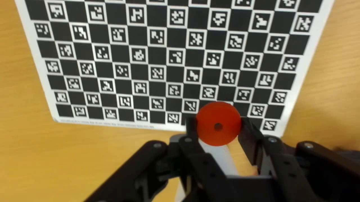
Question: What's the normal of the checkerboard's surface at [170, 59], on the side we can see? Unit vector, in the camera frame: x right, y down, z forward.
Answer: [-0.07, 0.50, -0.87]

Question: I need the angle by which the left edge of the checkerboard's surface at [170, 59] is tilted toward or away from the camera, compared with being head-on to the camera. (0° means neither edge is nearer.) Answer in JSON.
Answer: {"direction": "away", "degrees": 7}

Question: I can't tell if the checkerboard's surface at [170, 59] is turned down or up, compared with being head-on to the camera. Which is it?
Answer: down

